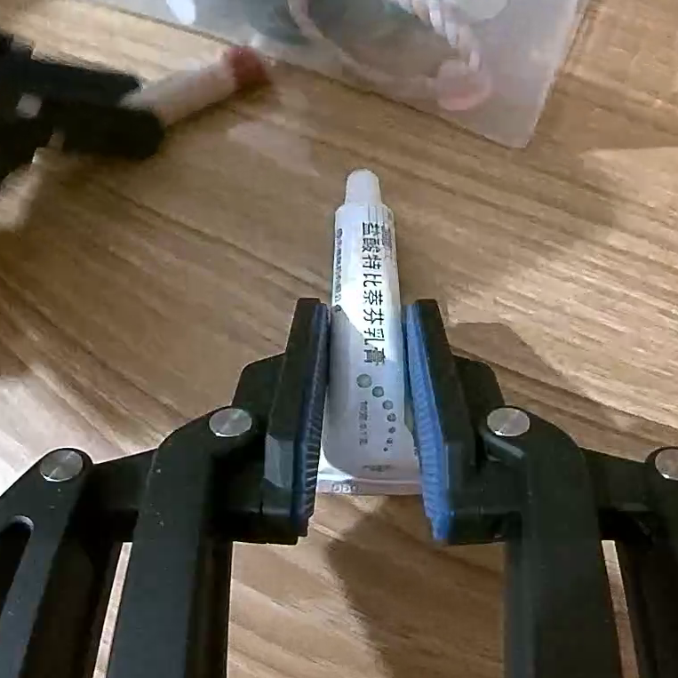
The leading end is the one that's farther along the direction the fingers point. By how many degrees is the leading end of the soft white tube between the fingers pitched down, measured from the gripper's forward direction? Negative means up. -24
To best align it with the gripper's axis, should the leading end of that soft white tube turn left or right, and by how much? 0°
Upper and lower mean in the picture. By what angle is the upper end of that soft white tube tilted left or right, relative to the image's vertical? 0°
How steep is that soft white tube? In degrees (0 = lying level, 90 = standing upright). 13°
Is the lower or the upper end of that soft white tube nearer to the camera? The lower end
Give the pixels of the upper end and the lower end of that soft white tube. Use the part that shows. <363, 170> and <365, 495>
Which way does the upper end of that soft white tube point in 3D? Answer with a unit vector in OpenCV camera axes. [0.03, -0.82, 0.57]
